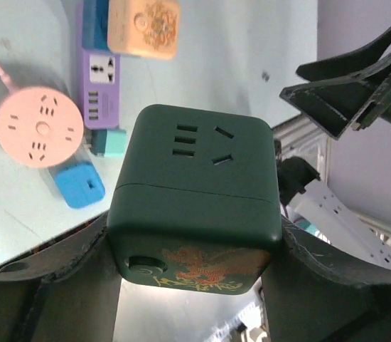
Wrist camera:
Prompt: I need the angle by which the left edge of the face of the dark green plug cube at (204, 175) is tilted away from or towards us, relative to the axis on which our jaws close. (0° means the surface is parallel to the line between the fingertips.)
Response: towards us by 5°

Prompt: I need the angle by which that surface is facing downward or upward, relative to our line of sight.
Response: upward by 34°

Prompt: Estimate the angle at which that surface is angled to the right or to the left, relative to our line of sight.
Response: to the right by 7°

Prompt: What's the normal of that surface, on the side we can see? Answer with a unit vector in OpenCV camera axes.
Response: (0.08, -0.57, -0.82)

